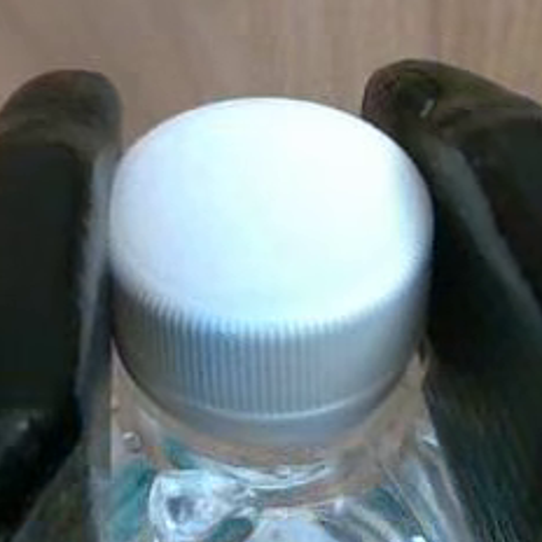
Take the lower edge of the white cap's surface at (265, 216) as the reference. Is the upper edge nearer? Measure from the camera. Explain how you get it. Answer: Normal (right, down, forward): [0.02, -0.60, -0.80]
Result: No
